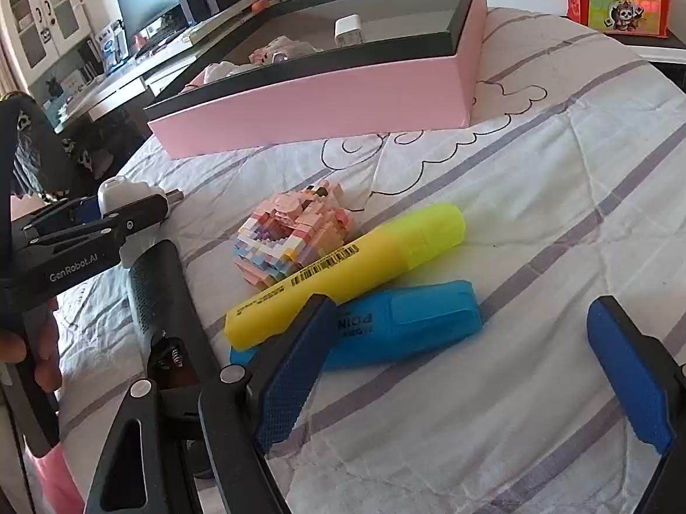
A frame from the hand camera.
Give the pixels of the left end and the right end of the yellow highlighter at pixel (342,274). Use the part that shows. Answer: (223,330) and (462,215)
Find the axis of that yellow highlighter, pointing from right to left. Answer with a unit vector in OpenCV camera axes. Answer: x=-0.90, y=0.43, z=-0.04
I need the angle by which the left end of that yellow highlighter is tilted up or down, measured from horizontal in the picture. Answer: Down by 26°
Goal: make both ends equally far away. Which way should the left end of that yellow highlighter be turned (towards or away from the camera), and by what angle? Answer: Turn it away from the camera by 1°
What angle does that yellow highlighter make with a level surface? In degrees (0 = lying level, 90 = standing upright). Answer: 7°
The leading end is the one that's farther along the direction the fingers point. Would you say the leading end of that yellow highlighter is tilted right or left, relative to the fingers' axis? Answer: Right
